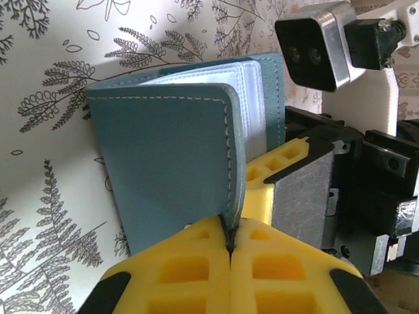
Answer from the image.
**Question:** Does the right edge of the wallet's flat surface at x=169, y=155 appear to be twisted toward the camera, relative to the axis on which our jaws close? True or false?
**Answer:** True.

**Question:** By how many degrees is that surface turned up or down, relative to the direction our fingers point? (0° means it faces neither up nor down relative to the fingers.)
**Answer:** Up by 2°.

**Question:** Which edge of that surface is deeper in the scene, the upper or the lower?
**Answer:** Lower.

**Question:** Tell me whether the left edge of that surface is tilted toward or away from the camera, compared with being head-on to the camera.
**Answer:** Away.

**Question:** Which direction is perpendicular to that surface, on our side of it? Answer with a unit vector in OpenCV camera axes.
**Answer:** x=-0.61, y=0.43, z=-0.67

